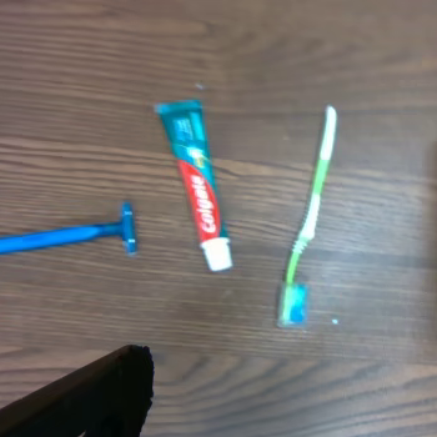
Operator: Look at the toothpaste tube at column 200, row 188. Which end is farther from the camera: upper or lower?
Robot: the upper end
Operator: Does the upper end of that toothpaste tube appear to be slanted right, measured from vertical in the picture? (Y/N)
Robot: N
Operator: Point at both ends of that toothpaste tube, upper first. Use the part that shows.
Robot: column 179, row 101 and column 221, row 270
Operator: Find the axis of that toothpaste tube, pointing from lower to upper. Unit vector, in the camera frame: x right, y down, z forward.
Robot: x=-0.23, y=-0.94, z=0.27
